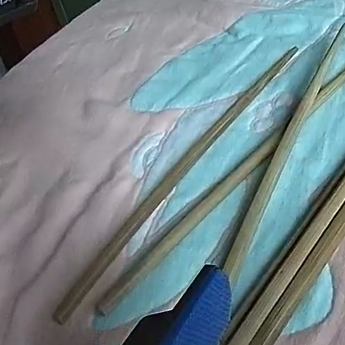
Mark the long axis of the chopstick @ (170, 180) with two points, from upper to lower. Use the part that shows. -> (297, 47) and (56, 322)
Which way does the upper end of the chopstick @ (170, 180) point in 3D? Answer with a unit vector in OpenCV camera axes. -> x=0.63, y=-0.67, z=0.40
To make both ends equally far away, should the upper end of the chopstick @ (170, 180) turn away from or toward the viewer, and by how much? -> Turn it 27° toward the viewer.
